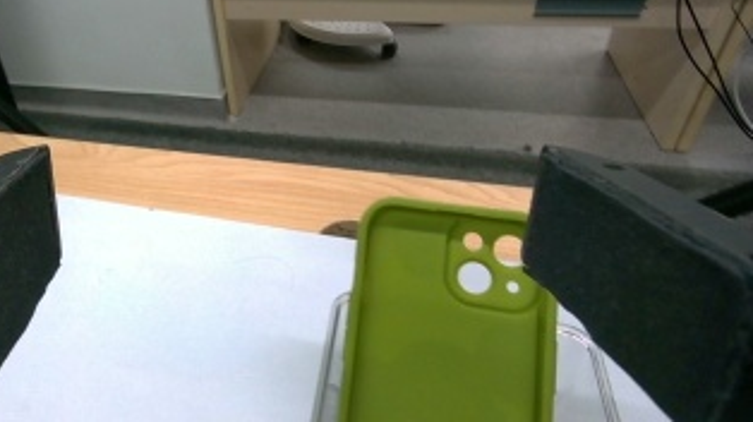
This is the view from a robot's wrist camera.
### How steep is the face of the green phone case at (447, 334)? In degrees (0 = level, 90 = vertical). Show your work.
Normal (right, down, forward): x=0.01, y=-0.12, z=-0.99
Up: x=0.06, y=-0.75, z=-0.66
Result: 42°

